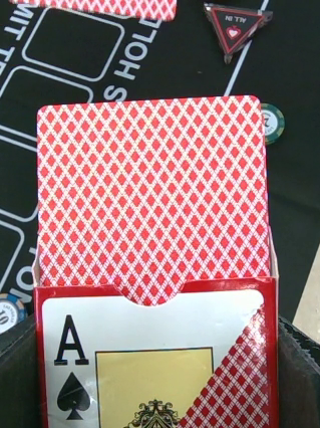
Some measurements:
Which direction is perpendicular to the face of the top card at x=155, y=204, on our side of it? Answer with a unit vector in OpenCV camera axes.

[-0.10, -0.19, -0.98]

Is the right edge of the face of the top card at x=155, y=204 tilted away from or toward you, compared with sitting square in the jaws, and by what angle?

toward by 3°

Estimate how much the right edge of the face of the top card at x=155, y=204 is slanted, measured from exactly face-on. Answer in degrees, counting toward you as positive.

6

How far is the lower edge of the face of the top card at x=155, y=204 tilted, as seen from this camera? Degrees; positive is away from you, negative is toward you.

-12

